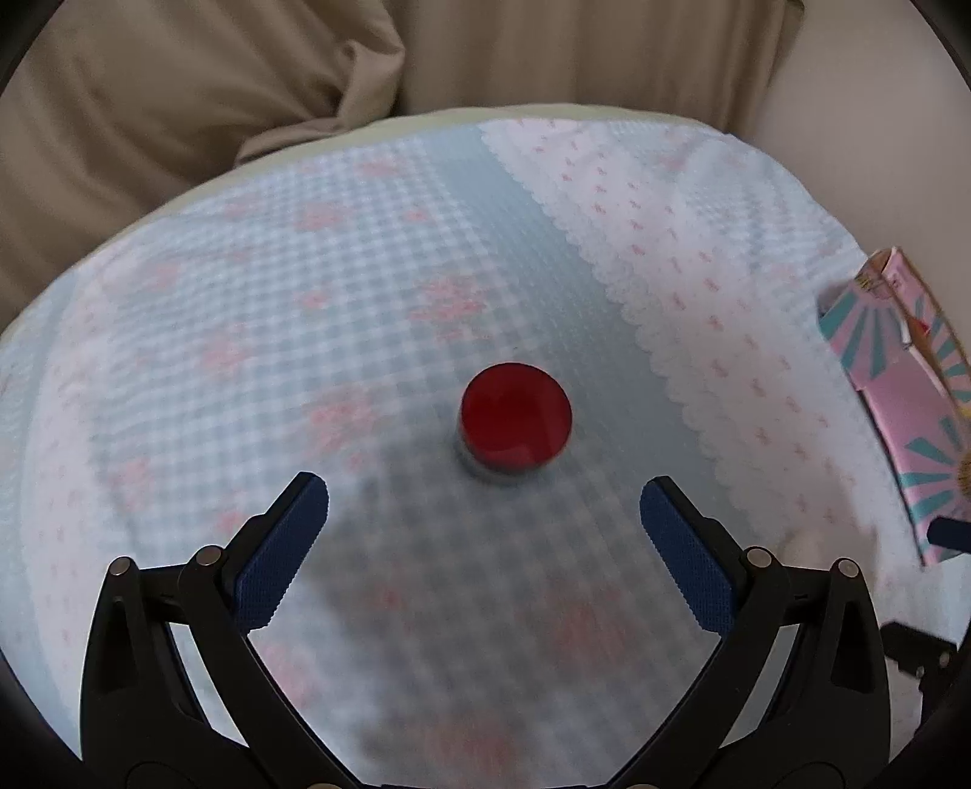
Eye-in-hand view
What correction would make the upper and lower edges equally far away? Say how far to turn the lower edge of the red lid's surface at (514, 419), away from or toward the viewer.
Turn it 19° away from the viewer.
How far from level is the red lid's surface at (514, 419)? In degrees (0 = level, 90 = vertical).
5°.
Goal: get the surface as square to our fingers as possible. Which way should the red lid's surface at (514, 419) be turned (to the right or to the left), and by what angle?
Turn it 2° to the left.
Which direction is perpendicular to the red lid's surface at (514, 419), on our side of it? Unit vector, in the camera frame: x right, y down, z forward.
x=0.05, y=-0.38, z=-0.92
